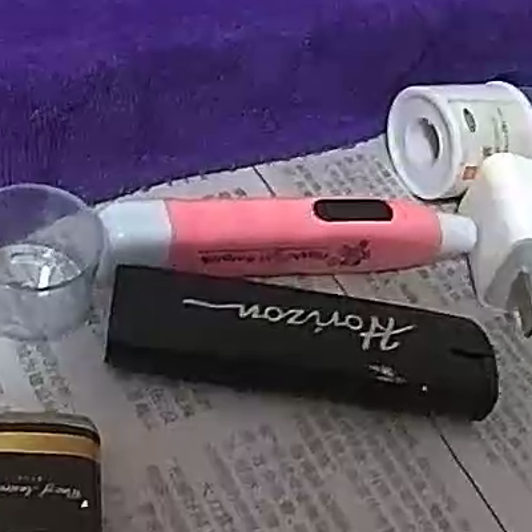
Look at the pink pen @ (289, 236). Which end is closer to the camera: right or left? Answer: Left
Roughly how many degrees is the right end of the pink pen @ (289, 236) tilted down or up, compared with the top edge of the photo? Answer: 0°
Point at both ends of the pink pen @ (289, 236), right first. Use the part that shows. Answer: (475, 238) and (101, 240)
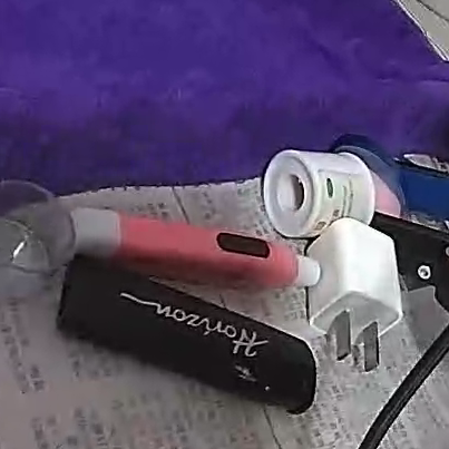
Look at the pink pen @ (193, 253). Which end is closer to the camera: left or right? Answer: Left
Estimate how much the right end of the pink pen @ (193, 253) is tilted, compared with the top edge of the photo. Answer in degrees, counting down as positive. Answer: 11
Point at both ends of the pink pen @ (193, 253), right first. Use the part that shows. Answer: (318, 280) and (66, 229)
